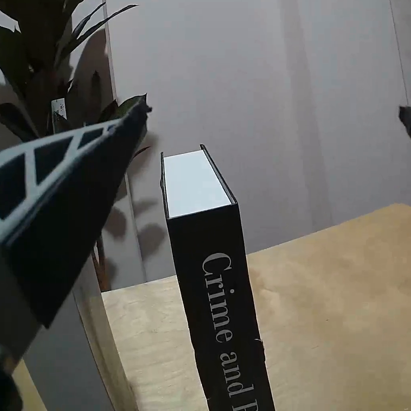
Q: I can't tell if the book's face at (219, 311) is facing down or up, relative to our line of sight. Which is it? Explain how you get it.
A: Normal (right, down, forward): (0.10, 0.33, -0.94)
Result: Down.
